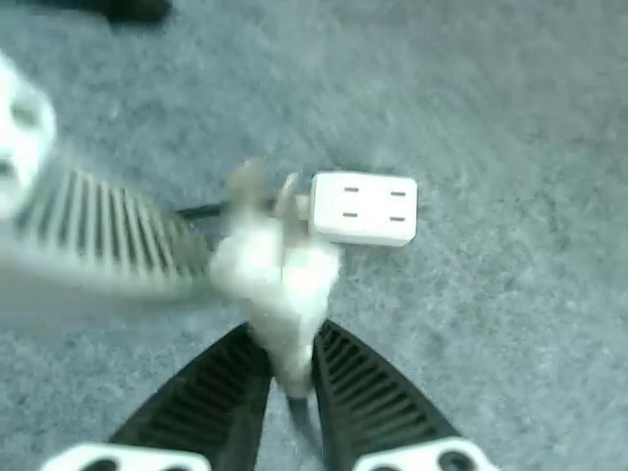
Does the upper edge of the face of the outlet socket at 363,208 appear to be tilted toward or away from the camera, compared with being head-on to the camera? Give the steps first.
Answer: Normal (right, down, forward): x=0.07, y=-0.28, z=-0.96
Result: Away
